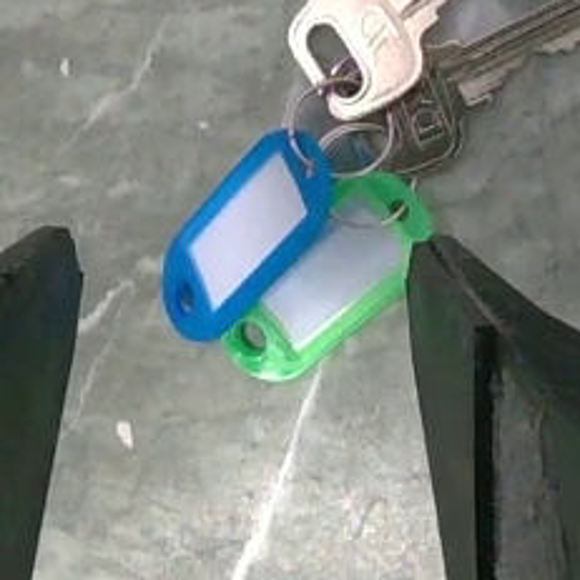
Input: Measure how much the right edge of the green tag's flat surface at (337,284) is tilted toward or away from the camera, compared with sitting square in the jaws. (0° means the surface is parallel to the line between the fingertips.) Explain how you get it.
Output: Normal (right, down, forward): x=-0.36, y=0.19, z=-0.91
Line between the fingertips: x=1.00, y=0.00, z=0.01
Result: Toward by 21 degrees
